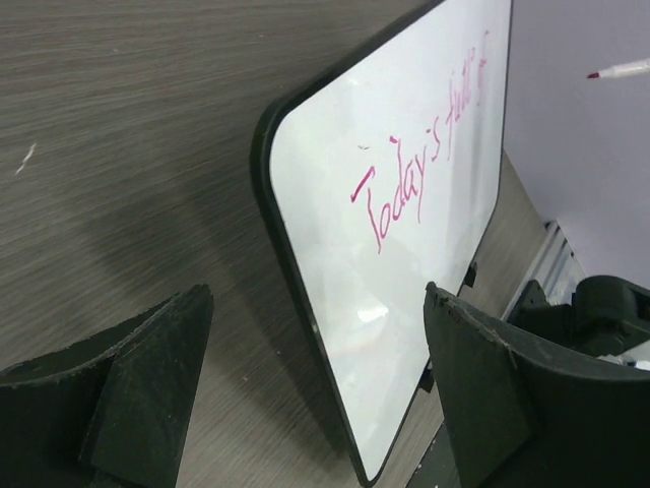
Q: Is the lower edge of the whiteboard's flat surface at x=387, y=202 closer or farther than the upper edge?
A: farther
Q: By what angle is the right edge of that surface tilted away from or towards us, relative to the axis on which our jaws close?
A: away by 56°
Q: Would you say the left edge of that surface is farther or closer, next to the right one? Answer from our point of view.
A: closer
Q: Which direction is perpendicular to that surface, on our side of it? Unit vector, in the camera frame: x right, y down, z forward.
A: [0.84, 0.18, -0.52]
